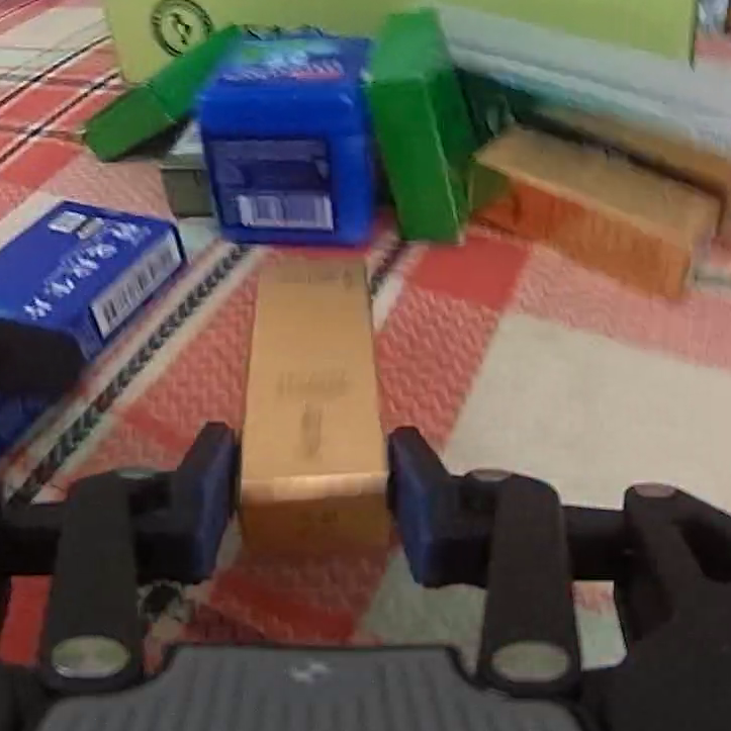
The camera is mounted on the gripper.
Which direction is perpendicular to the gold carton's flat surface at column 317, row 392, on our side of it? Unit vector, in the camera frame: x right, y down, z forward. x=-0.02, y=-0.75, z=-0.66
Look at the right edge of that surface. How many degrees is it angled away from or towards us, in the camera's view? Towards by 5°.
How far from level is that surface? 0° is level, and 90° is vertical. 4°.
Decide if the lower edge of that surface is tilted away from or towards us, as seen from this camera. Towards.
